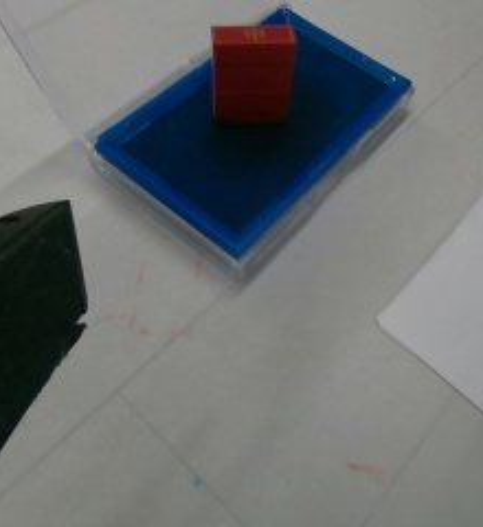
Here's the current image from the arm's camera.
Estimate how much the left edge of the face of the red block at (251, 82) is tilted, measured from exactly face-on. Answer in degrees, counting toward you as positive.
5
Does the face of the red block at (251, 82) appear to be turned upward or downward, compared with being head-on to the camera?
down
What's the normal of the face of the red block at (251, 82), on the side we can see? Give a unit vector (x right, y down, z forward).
x=0.07, y=0.86, z=-0.50
